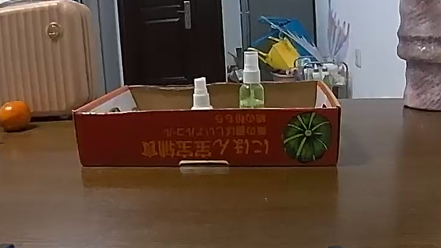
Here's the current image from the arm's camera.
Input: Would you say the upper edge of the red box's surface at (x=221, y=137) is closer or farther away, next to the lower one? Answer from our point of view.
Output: closer
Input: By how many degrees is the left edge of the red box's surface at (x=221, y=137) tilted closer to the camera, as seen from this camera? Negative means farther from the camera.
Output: -6
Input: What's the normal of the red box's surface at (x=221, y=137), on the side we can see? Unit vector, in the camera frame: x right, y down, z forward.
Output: [-0.10, 0.26, -0.96]
